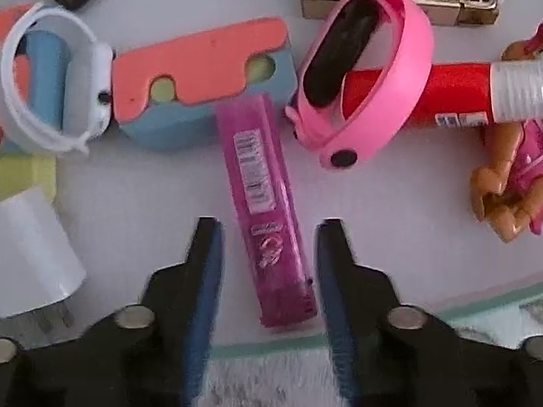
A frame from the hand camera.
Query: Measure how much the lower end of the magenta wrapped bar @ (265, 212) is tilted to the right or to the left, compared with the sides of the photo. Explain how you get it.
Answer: Ends: lower (288, 328); upper (243, 95)
Result: 11 degrees right.
